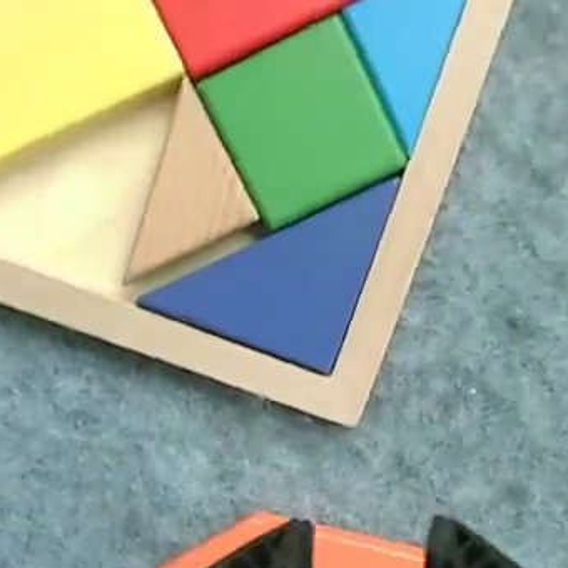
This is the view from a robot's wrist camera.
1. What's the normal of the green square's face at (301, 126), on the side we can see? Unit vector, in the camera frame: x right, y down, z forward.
x=-0.06, y=-0.01, z=-1.00
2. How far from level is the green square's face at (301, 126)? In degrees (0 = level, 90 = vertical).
1°
